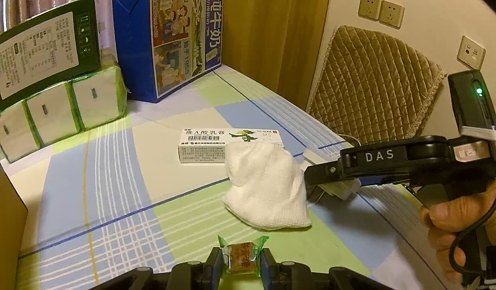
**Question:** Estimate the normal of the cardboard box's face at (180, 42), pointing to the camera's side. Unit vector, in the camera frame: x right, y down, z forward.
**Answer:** x=0.93, y=0.26, z=-0.25

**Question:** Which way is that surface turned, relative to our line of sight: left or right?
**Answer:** right

